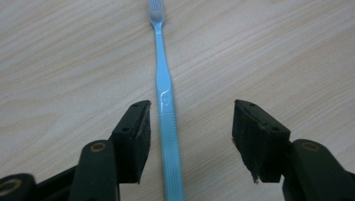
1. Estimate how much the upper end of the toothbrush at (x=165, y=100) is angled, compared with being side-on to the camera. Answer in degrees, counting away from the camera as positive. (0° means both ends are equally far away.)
13
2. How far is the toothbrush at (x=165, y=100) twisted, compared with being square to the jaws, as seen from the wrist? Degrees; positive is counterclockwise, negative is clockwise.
7
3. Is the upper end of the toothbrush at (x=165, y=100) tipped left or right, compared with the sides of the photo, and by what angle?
5° left
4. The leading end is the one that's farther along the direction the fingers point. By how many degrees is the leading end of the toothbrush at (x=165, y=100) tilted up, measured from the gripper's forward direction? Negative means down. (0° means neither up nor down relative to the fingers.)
63
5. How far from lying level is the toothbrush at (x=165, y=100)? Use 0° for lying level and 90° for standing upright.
1°
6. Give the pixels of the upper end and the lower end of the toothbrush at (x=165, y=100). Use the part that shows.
(x=156, y=0) and (x=175, y=200)
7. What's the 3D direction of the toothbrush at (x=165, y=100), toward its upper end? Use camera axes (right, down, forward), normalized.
(-0.10, -0.98, 0.17)
